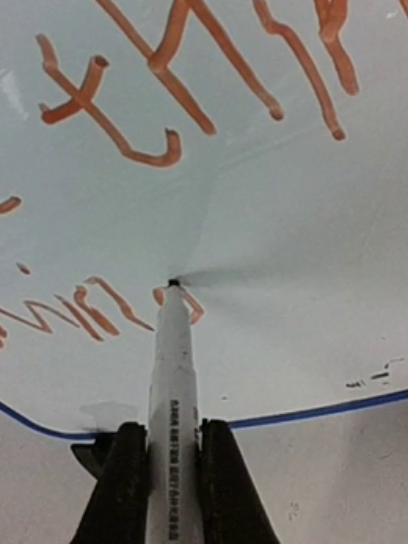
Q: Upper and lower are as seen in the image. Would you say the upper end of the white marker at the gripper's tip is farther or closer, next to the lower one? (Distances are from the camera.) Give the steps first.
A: Ends: upper (175, 281); lower (171, 543)
Axis, lower to upper (right, down, forward): [-0.04, -0.44, 0.90]
Result: farther
